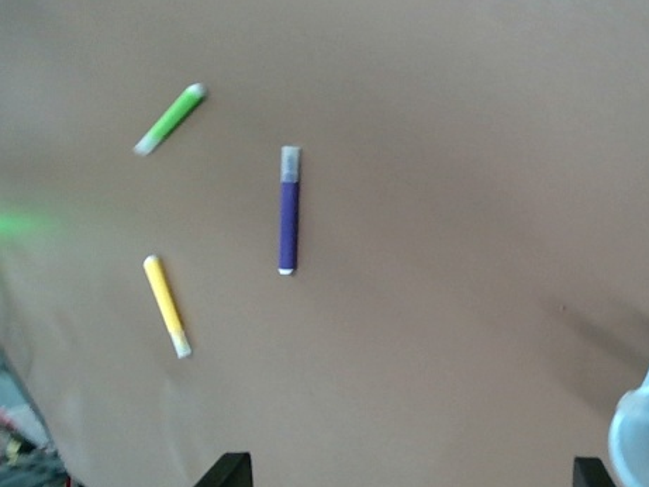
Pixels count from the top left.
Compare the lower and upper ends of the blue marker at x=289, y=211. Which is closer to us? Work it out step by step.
Ends: lower x=287, y=275; upper x=291, y=145
Axis, upper to lower (right, down, forward): (-0.05, 0.98, 0.21)
Result: Upper
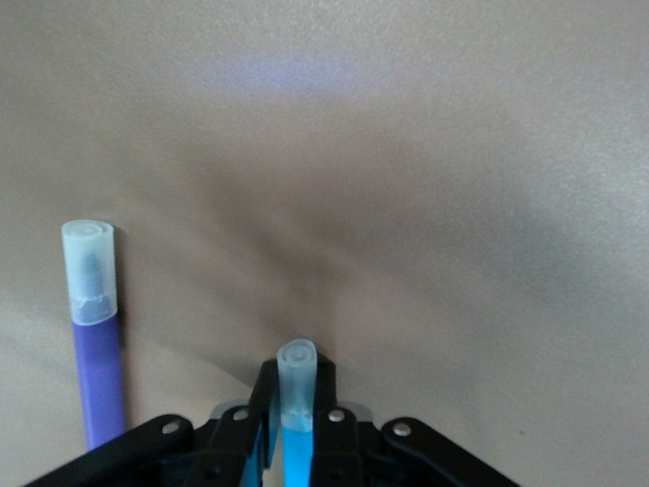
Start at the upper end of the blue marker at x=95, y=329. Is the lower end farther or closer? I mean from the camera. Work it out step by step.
Ends: lower x=106, y=444; upper x=85, y=220
Axis, upper to lower (right, down, forward): (-0.15, 0.92, 0.37)
Result: Farther
